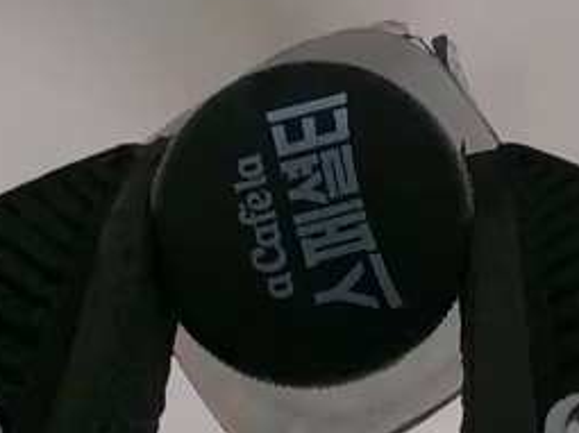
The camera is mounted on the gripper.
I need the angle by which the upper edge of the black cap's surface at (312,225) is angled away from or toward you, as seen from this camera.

toward me by 6°

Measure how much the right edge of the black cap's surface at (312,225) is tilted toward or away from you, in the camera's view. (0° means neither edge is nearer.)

toward me by 8°

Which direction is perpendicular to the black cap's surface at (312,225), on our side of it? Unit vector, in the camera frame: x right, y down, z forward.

x=-0.16, y=0.09, z=-0.98

